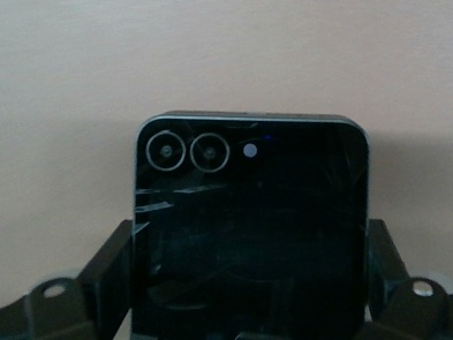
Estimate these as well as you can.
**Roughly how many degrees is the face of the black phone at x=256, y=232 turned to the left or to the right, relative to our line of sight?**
3° to the left.

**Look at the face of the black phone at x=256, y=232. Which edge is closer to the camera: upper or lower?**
The upper edge.

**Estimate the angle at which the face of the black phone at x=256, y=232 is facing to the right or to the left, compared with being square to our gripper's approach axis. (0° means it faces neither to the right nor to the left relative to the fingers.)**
0°.

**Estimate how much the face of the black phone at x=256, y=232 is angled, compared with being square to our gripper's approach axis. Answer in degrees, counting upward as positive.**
9

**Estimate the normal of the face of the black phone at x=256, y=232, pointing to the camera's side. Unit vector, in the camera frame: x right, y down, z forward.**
x=-0.12, y=0.16, z=-0.98

